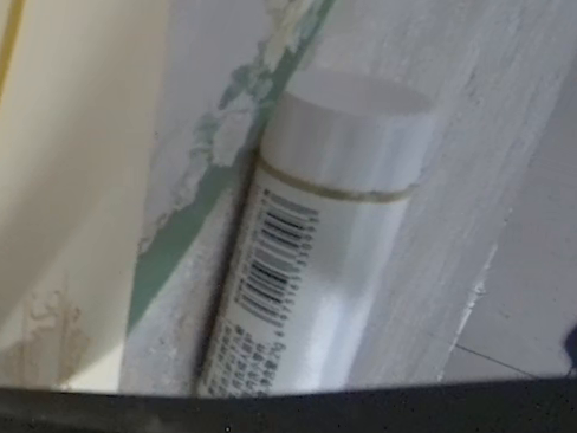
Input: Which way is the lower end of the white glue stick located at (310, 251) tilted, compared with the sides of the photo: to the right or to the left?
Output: left
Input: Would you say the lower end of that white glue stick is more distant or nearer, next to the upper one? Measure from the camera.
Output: more distant
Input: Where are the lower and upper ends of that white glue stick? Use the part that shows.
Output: (251, 418) and (370, 77)
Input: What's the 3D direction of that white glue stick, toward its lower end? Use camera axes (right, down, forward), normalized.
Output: [-0.26, 0.86, 0.43]
